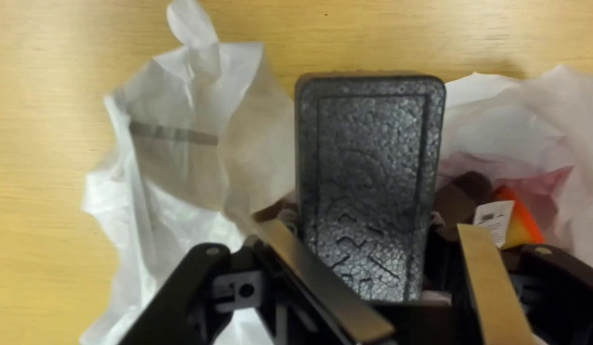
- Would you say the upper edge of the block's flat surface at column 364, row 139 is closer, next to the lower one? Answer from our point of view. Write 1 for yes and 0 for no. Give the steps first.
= Normal (right, down, forward): (-0.02, 0.31, -0.95)
Result: 1
